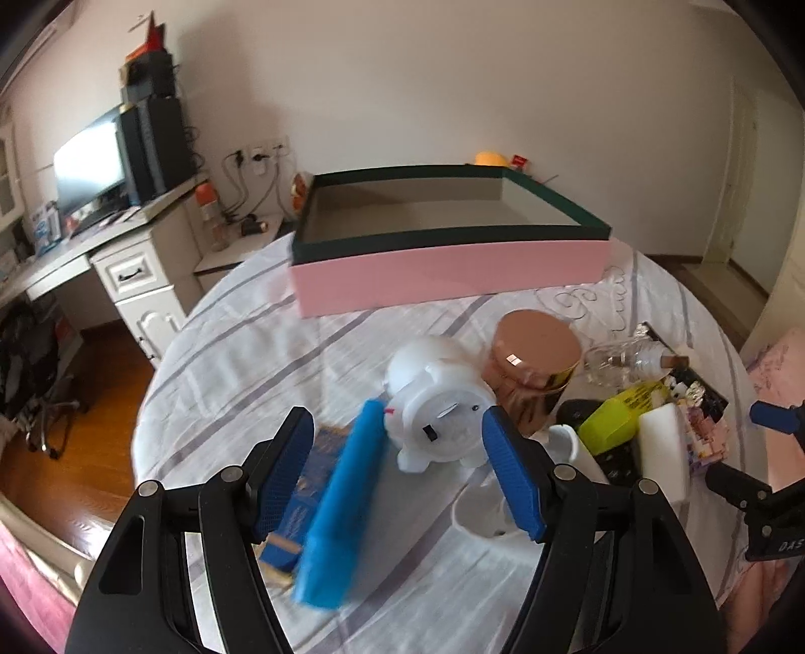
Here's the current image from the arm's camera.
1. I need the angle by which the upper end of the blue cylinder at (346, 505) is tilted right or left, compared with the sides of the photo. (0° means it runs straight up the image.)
18° right
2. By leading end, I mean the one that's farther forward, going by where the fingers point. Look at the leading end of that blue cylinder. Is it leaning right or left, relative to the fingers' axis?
right
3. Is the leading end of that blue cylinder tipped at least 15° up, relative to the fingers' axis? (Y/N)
Y
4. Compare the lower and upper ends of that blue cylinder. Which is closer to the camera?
the lower end
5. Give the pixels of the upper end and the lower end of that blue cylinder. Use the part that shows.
(379, 400) and (313, 606)
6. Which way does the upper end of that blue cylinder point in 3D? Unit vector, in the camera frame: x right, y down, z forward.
[0.18, -0.60, 0.78]
